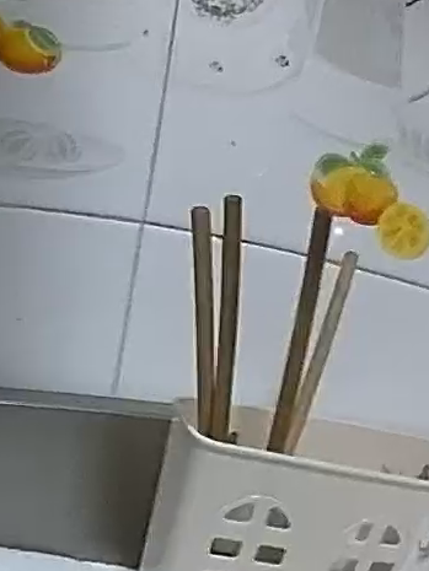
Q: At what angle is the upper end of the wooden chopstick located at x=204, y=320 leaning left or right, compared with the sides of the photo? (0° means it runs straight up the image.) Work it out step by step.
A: Ends: upper x=201, y=205; lower x=205, y=435
Result: Left by 1 degree
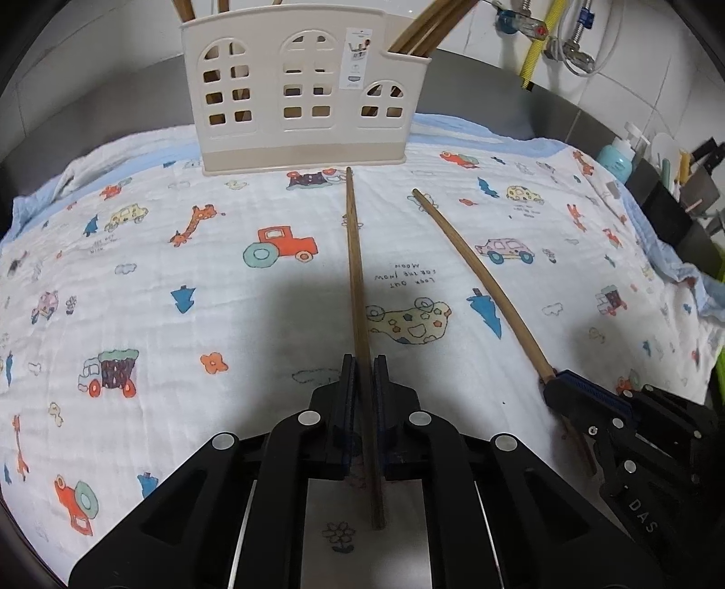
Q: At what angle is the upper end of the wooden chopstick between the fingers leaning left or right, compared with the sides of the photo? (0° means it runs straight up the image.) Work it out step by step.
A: Ends: upper x=347, y=167; lower x=378, y=529
Result: Left by 5 degrees
